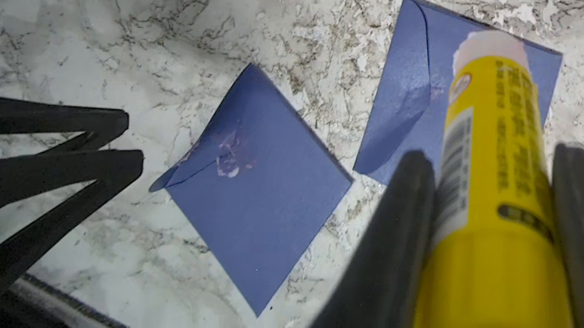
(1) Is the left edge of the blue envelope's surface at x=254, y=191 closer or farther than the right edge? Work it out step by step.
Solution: Normal (right, down, forward): [-0.59, 0.23, -0.77]
Result: Farther
